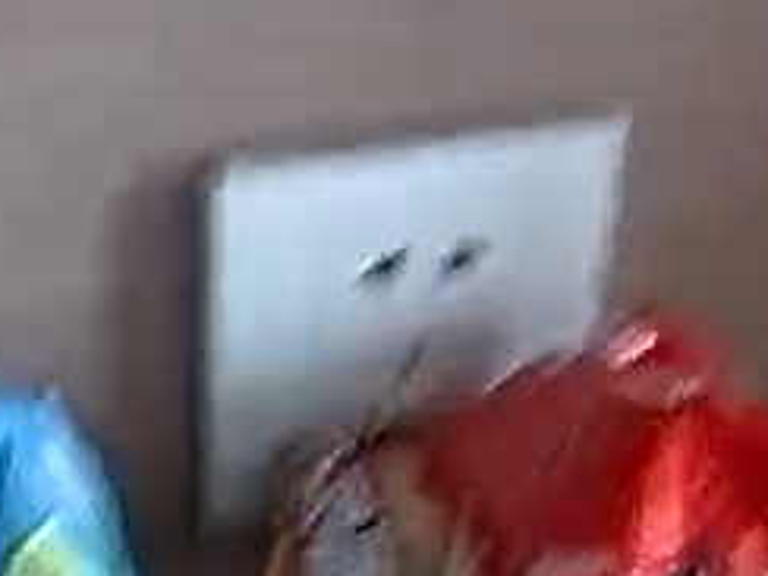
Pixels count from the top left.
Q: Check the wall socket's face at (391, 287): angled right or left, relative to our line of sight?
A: right
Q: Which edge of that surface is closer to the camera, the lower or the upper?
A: the upper edge
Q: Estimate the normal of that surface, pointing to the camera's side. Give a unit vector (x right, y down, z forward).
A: (0.35, 0.47, -0.81)
